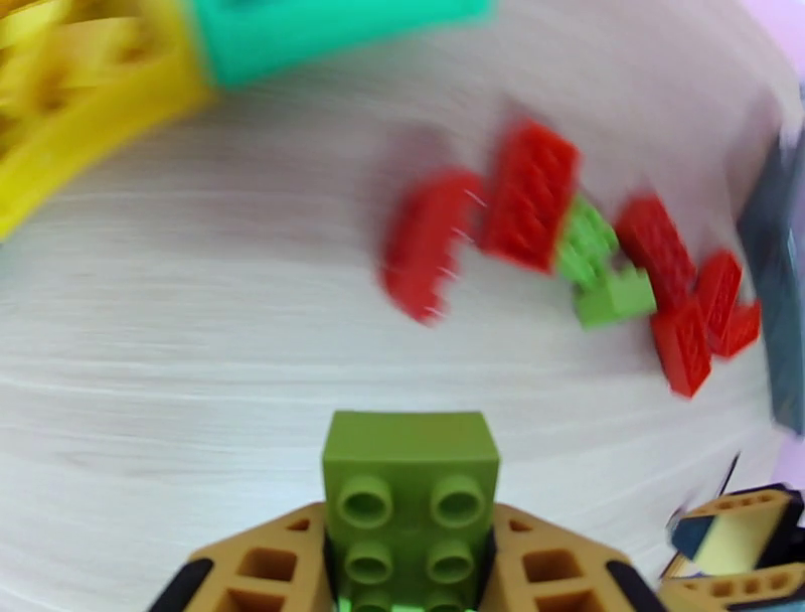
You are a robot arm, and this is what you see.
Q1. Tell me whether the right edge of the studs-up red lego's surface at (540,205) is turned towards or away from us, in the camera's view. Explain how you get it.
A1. Normal (right, down, forward): [0.19, 0.15, -0.97]
Result: Away

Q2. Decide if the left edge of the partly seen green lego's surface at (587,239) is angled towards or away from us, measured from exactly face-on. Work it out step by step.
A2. Normal (right, down, forward): [0.29, 0.10, -0.95]
Result: Towards

